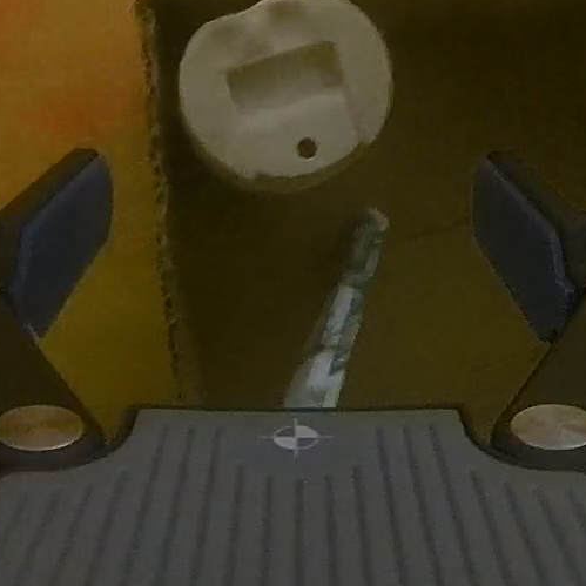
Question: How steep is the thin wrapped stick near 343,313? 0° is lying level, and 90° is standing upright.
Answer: 40°.

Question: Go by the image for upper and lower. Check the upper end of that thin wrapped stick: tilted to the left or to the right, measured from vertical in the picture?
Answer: Right.

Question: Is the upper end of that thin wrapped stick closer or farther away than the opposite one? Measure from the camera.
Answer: Farther away.

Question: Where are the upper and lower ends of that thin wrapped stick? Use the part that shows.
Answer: 377,211 and 307,415

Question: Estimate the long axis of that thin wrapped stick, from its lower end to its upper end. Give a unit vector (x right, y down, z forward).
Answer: (0.27, -0.68, 0.68)

